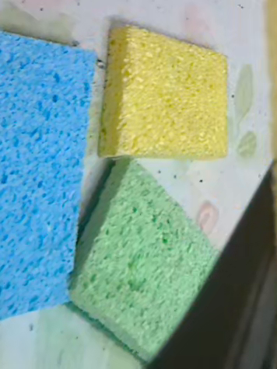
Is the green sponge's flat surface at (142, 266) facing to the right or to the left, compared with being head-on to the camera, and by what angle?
50° right

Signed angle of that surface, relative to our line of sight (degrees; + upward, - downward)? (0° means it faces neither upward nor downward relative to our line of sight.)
0

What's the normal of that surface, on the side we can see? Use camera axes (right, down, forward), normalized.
[0.75, -0.04, -0.66]

